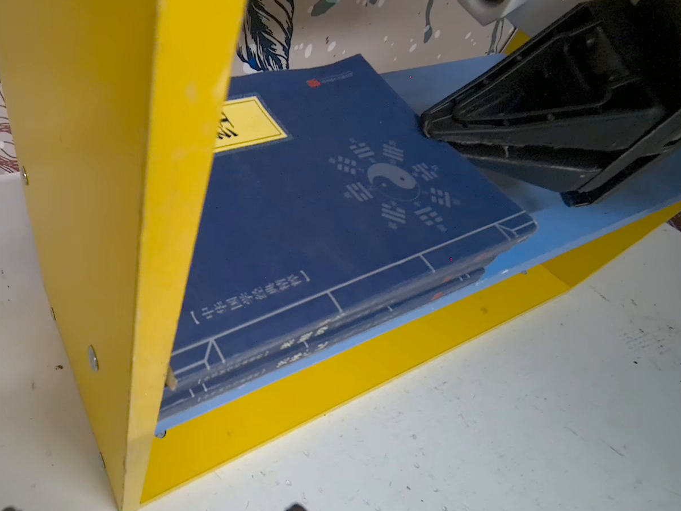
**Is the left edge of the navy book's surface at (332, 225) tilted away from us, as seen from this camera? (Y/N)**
N

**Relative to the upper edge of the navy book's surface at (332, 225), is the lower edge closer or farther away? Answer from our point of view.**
closer

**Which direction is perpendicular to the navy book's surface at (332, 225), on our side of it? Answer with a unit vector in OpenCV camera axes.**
(0.45, -0.58, -0.68)

